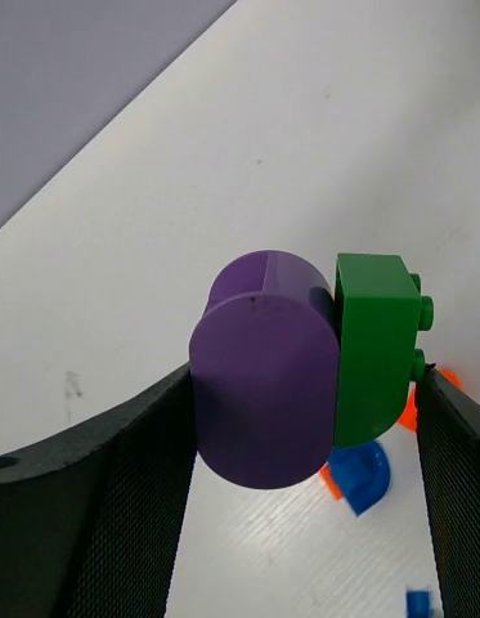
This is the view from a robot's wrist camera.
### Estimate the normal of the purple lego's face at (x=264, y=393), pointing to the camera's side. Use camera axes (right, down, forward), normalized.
(-0.15, 0.37, -0.92)

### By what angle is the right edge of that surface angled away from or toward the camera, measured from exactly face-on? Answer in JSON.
{"direction": "toward", "degrees": 7}

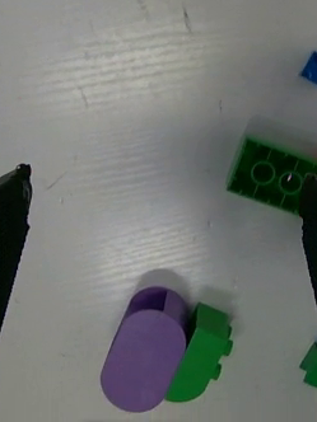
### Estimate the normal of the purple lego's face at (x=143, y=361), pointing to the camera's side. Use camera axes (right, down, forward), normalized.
(-0.11, 0.26, -0.96)

